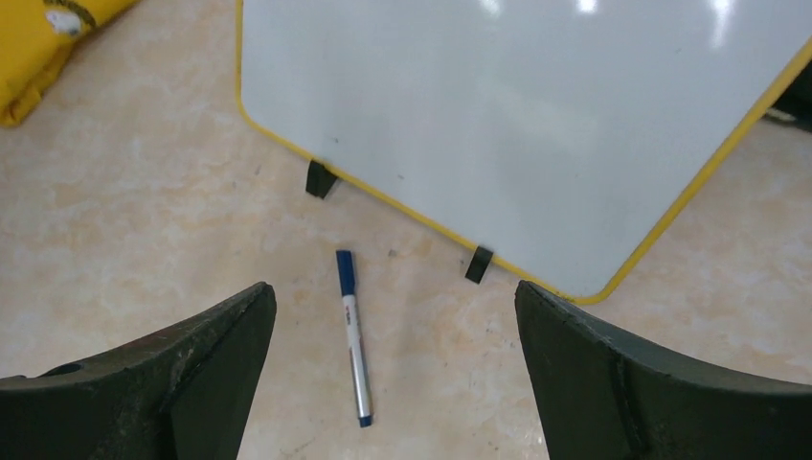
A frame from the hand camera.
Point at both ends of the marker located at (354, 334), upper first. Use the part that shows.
(342, 249) and (367, 426)
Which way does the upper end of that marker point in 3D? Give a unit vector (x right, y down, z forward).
[-0.18, -0.94, 0.29]
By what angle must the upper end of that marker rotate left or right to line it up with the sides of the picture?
turn it 8 degrees right
